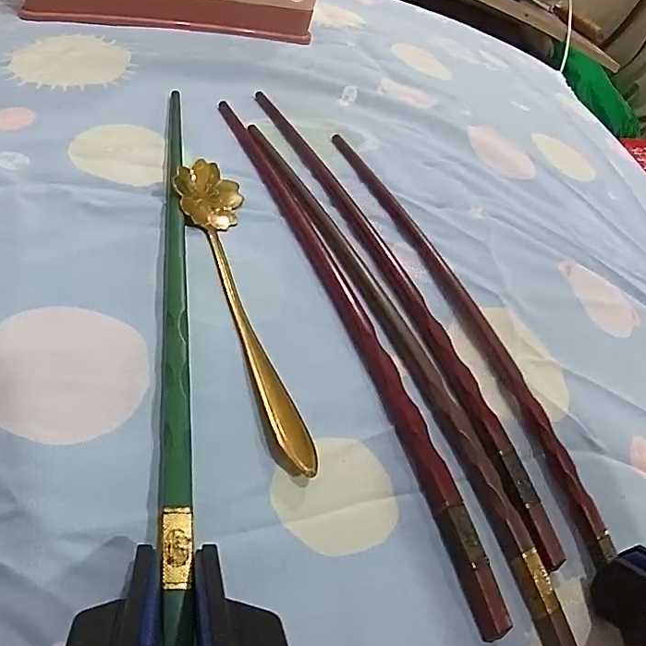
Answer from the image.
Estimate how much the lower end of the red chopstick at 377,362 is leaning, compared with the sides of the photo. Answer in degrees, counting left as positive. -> -28
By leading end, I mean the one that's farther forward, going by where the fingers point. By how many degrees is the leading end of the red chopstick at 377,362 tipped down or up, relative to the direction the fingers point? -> up by 45°
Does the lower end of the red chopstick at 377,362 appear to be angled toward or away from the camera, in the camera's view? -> toward the camera
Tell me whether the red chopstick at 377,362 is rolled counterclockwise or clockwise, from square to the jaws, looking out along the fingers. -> counterclockwise
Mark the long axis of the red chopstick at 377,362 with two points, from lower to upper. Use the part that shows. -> 499,638 and 220,103
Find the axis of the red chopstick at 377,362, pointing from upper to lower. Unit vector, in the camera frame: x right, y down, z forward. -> [0.39, 0.76, -0.52]
